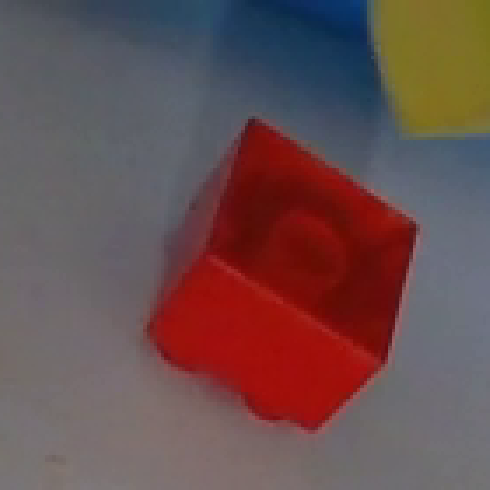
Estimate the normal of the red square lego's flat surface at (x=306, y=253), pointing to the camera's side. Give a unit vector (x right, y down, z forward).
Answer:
x=0.51, y=-0.60, z=-0.62
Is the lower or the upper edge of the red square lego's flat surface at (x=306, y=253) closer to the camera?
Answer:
lower
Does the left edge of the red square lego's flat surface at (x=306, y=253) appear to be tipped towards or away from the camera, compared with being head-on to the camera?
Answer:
towards
